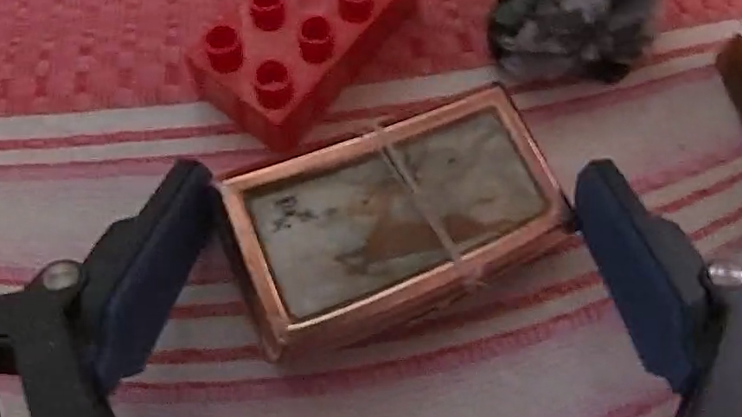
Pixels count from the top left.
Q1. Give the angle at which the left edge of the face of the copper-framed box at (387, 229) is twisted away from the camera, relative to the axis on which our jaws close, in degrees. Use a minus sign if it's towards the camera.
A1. -6

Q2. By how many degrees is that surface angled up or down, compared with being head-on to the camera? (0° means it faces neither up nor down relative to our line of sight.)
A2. 14° up

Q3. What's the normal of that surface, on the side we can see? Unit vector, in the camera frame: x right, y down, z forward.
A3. x=0.08, y=-0.28, z=-0.96

